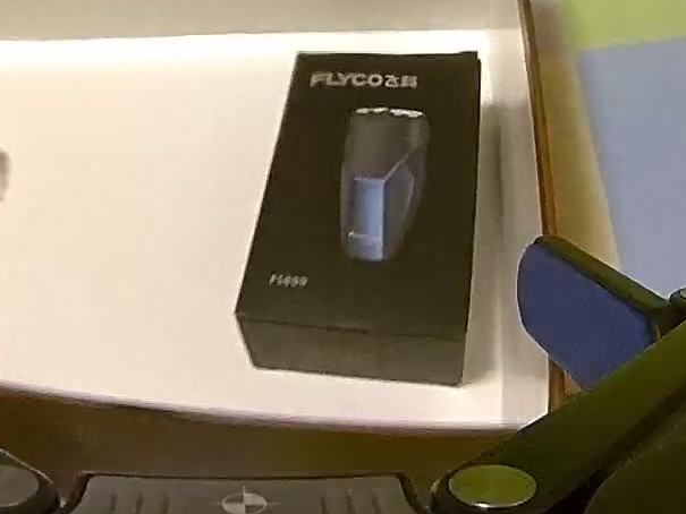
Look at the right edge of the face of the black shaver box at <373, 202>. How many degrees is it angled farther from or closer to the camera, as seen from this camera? 4 degrees closer to the camera
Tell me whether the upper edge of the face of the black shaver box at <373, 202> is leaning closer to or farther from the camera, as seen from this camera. Farther from the camera
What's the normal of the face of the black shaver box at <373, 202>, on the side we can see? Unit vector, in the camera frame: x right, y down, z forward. x=-0.08, y=-0.49, z=-0.87
